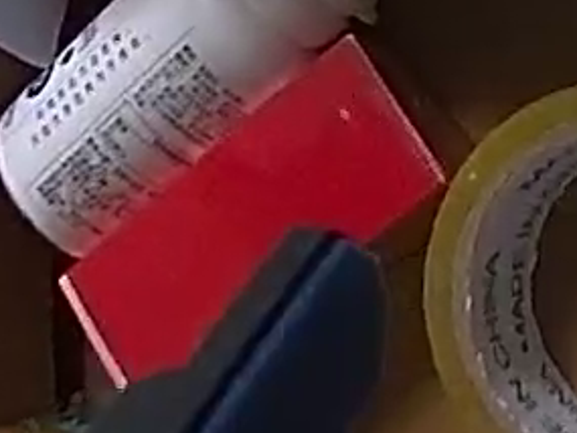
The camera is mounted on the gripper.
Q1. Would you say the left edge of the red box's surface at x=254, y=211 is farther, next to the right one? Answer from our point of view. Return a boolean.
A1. true

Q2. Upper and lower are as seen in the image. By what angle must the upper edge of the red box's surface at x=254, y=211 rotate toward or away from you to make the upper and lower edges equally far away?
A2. turn it 2 degrees away from me

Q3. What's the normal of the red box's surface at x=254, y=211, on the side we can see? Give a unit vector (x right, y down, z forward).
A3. (-0.44, 0.04, -0.90)

